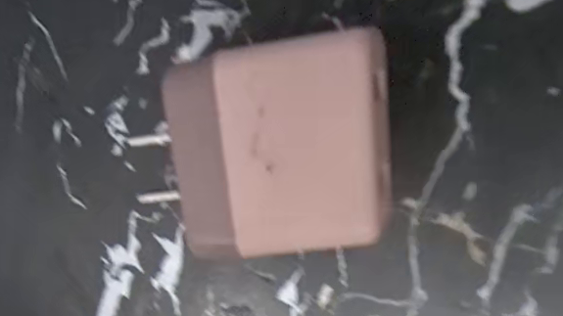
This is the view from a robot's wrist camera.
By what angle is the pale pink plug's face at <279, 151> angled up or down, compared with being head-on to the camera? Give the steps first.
Normal (right, down, forward): [-0.26, 0.13, -0.96]
Result: Down by 7 degrees.

